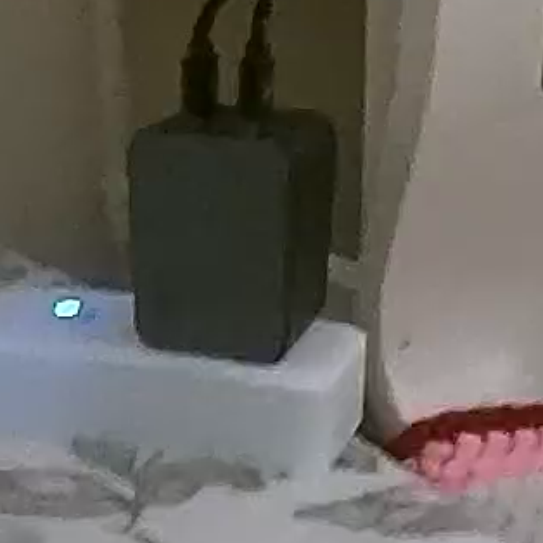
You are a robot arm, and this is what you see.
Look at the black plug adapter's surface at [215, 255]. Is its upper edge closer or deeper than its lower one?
closer
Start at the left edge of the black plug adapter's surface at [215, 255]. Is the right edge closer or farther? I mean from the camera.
closer
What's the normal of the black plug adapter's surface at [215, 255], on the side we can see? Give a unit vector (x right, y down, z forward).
x=-0.30, y=0.37, z=-0.88
